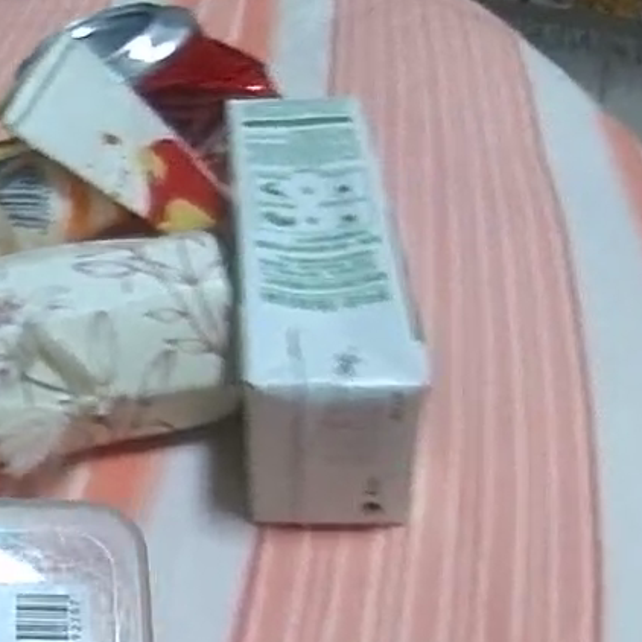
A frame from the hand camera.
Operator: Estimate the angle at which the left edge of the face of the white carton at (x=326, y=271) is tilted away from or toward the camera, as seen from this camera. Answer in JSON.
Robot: {"direction": "toward", "degrees": 1}
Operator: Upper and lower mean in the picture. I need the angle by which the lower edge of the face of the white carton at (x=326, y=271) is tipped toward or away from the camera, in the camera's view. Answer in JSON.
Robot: {"direction": "toward", "degrees": 49}
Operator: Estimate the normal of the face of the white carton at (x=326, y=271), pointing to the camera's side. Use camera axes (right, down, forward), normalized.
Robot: x=0.01, y=-0.72, z=-0.69
